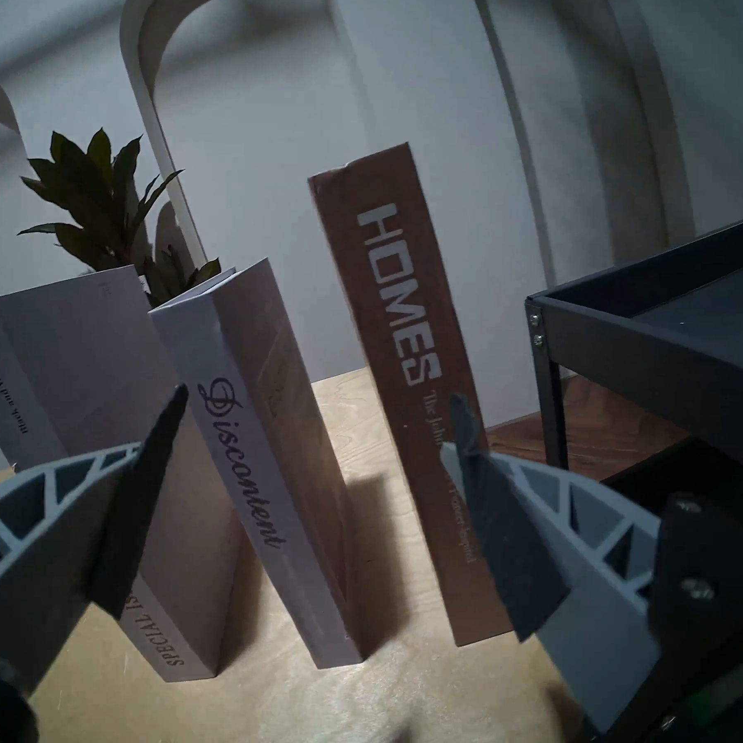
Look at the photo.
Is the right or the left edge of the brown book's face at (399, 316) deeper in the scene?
right
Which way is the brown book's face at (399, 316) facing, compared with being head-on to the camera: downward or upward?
down
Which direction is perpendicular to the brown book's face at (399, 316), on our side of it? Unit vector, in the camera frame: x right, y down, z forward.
[0.12, 0.37, -0.92]
